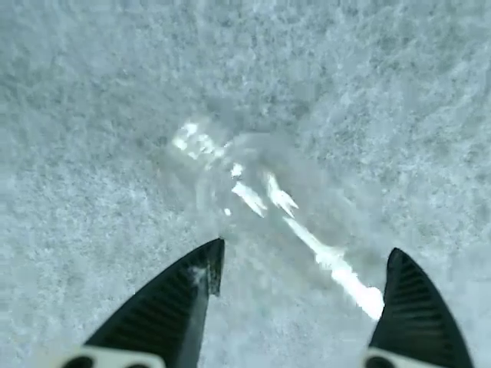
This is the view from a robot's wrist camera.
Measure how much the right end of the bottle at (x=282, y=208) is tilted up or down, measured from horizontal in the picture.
36 degrees down
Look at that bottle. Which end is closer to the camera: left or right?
the left end
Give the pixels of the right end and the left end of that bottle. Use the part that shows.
(x=397, y=292) and (x=176, y=131)
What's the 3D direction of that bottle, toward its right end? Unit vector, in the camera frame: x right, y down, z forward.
(0.79, 0.57, 0.22)
